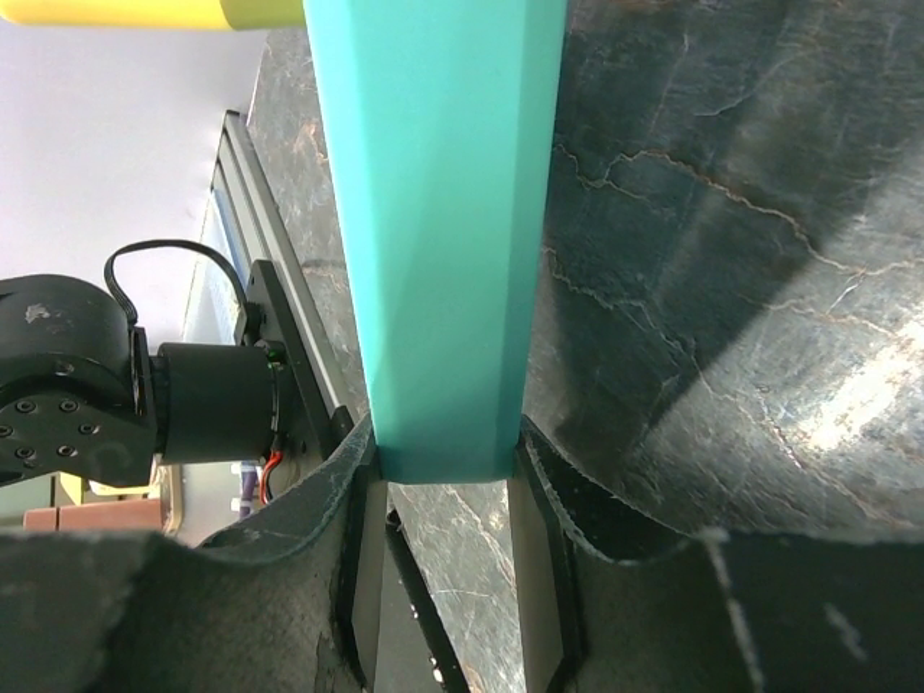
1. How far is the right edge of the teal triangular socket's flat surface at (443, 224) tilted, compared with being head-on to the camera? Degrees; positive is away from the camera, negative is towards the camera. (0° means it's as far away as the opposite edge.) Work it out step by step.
Normal (right, down, forward): [0.04, 0.61, -0.79]
Result: 1
